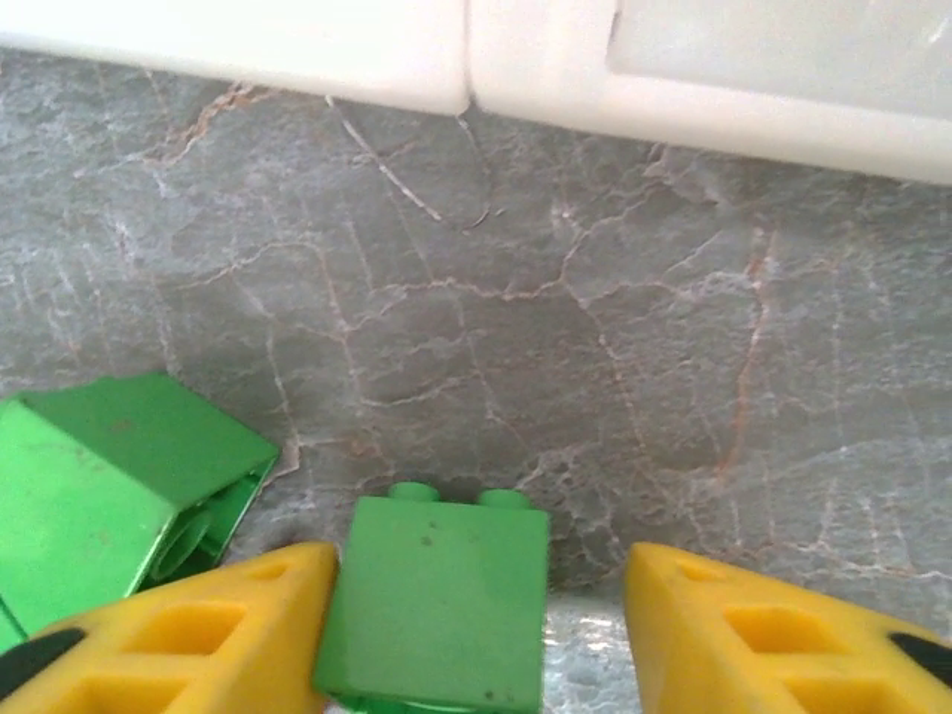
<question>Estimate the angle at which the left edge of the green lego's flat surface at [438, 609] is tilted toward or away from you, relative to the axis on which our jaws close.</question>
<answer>1 degree away from me</answer>
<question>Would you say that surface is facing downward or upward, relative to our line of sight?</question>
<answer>upward</answer>
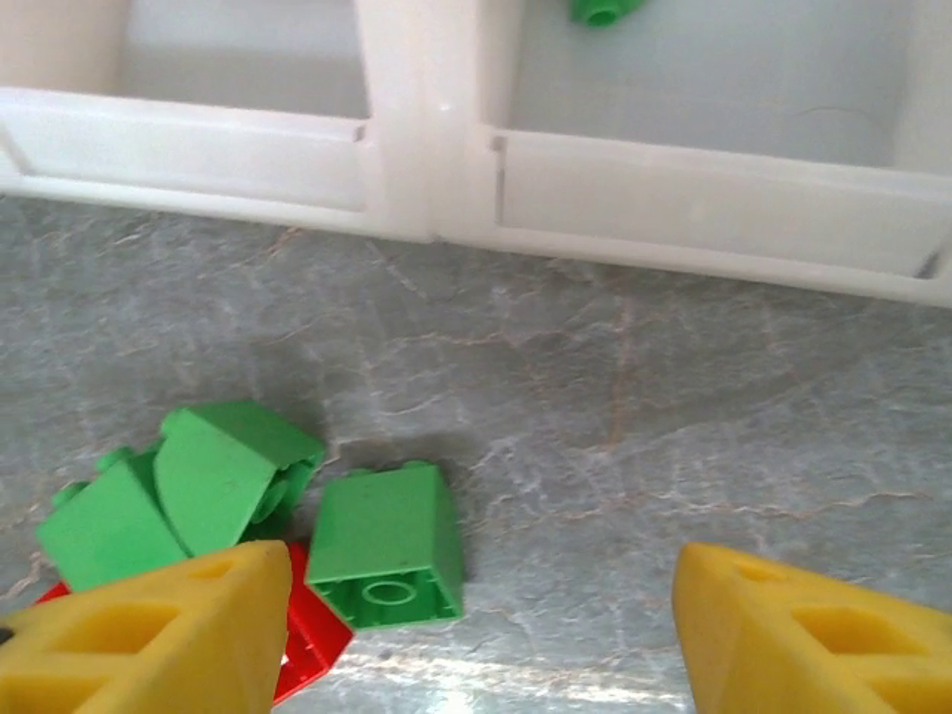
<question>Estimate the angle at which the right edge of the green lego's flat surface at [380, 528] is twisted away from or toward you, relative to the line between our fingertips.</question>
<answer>9 degrees toward me</answer>
